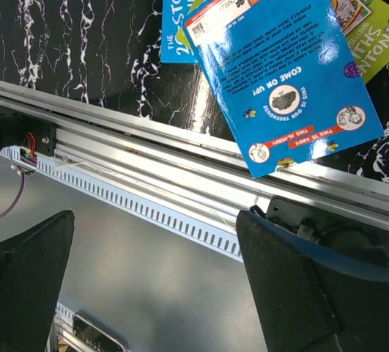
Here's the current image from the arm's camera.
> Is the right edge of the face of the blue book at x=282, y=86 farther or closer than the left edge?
closer
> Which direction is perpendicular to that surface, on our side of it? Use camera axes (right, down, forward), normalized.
x=-0.41, y=0.34, z=-0.85
